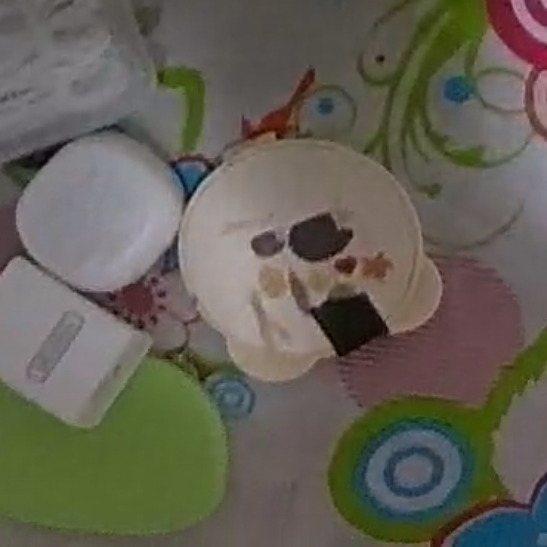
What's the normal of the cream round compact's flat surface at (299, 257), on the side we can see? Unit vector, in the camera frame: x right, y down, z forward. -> [-0.08, 0.15, -0.98]
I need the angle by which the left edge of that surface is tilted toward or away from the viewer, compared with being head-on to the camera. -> Away by 3°.
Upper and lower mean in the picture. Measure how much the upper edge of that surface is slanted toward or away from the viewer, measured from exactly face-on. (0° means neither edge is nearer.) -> Toward by 8°.
